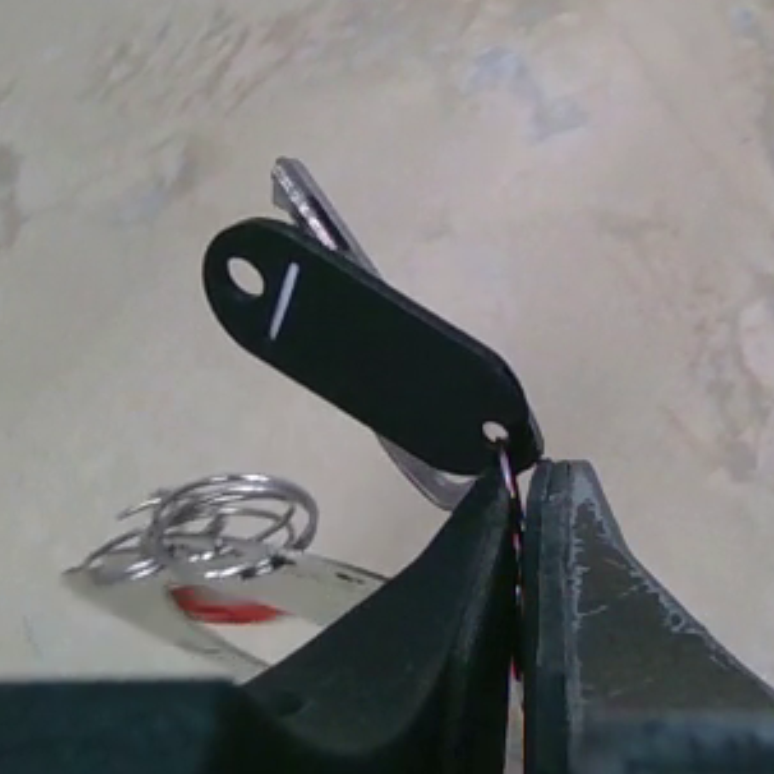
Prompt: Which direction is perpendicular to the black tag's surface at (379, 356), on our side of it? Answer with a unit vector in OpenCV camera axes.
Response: (-0.21, 0.21, -0.96)

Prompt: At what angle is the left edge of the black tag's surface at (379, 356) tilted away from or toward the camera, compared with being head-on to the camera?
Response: 13° away

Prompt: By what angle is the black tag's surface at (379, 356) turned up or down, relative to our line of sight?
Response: 11° down

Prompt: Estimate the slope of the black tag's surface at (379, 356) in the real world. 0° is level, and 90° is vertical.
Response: 36°

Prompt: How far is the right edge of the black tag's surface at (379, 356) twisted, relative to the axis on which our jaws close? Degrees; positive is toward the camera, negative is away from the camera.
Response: 2

